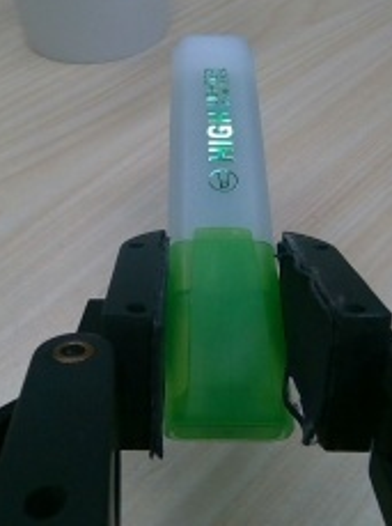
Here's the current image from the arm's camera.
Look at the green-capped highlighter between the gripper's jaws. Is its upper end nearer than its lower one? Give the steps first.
Ends: upper column 217, row 36; lower column 230, row 439
Axis, lower to upper (right, down, forward): (0.00, -0.86, 0.50)
Result: No
